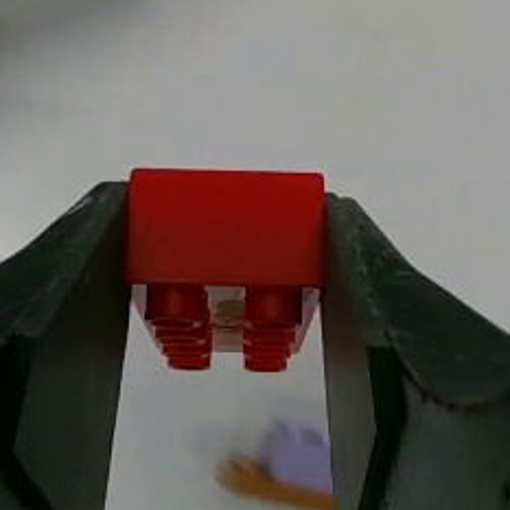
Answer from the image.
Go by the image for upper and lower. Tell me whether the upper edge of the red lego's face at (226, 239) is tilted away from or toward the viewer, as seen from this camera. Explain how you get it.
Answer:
Normal (right, down, forward): x=0.02, y=-0.28, z=-0.96
Result: away
